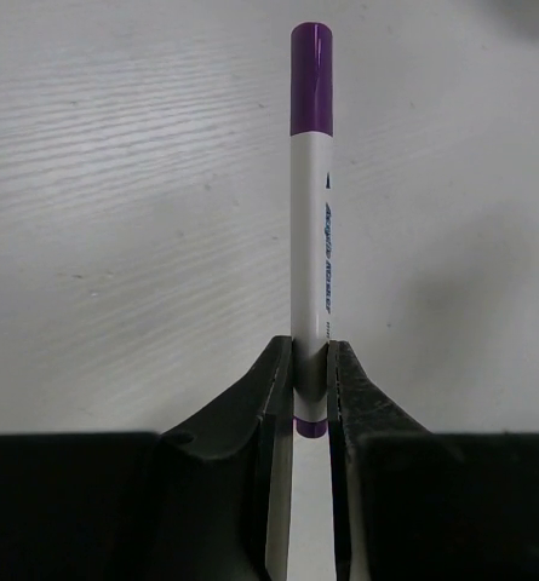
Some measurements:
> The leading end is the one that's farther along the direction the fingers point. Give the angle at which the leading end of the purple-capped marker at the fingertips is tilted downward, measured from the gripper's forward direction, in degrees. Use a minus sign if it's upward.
-45
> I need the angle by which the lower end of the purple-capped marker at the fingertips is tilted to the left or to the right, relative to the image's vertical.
0 degrees
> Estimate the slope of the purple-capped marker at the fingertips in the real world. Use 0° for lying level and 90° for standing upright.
7 degrees
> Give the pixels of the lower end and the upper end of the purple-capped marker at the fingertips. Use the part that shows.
[310, 437] and [311, 23]
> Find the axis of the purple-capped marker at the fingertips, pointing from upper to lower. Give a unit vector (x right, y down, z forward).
(0.01, 1.00, 0.09)
